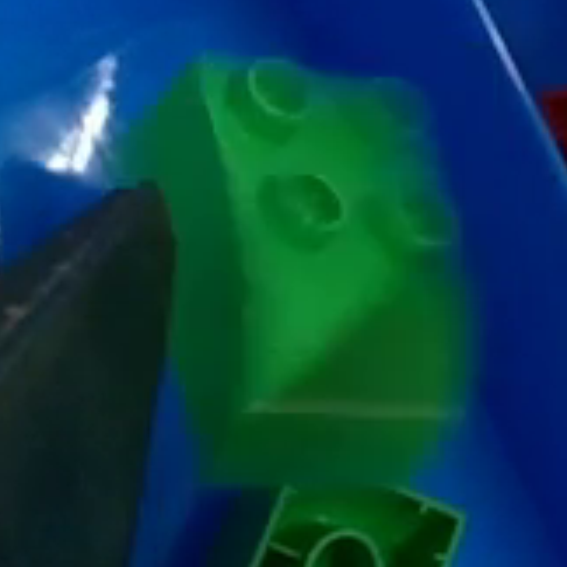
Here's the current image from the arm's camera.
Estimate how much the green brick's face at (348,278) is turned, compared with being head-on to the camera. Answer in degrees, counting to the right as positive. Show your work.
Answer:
Normal (right, down, forward): x=0.41, y=-0.27, z=-0.87
Result: 28
